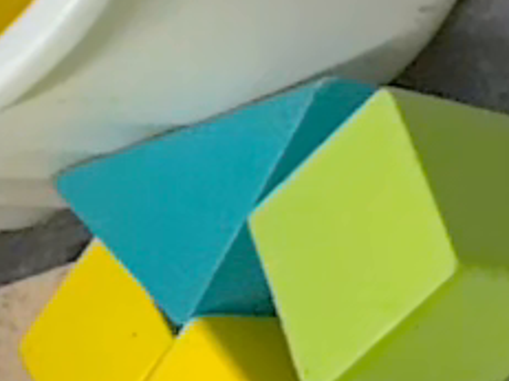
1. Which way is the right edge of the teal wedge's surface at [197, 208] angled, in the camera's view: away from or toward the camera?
toward
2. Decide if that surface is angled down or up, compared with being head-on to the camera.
up
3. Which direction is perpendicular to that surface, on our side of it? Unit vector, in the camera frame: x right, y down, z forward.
[-0.77, -0.13, -0.62]
